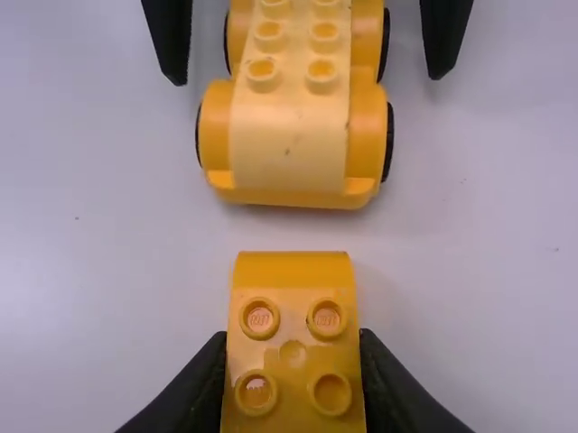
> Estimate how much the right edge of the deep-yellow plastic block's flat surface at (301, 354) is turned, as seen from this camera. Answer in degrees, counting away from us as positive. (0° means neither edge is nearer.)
0
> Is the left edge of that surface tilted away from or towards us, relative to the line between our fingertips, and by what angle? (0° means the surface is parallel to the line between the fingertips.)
Away by 1°.
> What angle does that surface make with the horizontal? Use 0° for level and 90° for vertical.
5°.
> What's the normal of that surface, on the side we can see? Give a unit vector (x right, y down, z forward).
x=-0.03, y=-0.38, z=-0.92
